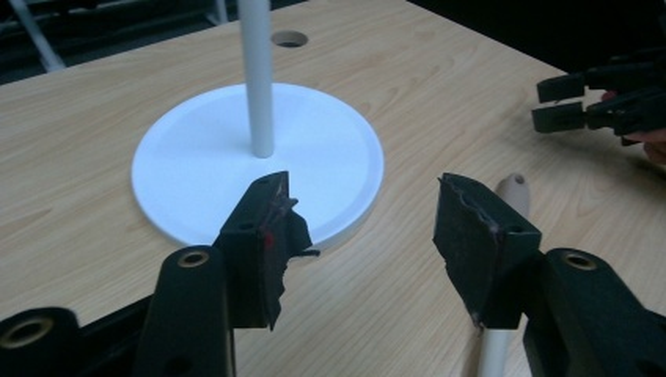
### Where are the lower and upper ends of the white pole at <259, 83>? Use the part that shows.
<263, 157> and <254, 0>

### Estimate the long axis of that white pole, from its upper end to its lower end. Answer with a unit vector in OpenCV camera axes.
(-0.11, 0.65, 0.75)

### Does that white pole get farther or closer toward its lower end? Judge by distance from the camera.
farther

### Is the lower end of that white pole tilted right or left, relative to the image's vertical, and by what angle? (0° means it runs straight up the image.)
3 degrees right

